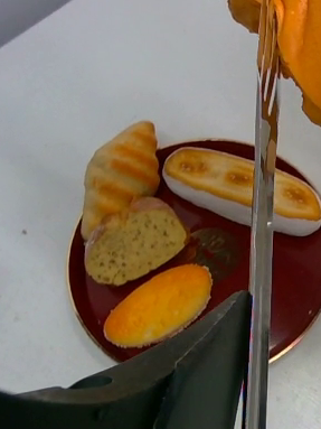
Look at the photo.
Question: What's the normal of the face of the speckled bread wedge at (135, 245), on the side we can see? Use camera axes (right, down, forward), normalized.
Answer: x=0.00, y=0.03, z=-1.00

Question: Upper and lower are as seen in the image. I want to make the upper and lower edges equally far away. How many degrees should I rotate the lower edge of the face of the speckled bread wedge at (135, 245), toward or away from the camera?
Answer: Turn it toward the camera by 5°

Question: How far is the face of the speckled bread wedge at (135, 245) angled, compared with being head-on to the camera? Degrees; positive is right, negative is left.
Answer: -3

